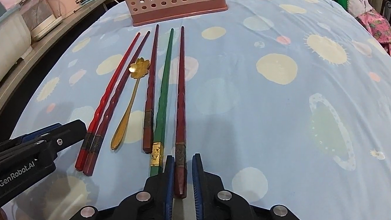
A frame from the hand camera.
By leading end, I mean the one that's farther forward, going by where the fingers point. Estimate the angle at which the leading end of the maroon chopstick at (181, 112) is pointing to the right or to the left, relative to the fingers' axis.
0°
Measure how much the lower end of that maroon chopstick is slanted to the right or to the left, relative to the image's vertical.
1° to the left
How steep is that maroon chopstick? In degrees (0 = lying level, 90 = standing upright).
1°
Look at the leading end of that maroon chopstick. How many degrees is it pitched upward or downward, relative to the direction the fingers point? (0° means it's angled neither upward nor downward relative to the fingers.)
37° upward
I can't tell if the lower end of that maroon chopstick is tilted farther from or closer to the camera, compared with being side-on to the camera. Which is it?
closer to the camera
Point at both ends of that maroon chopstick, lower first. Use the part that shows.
(180, 198) and (182, 26)
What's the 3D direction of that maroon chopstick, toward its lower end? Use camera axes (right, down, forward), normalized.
[0.04, 0.76, -0.65]
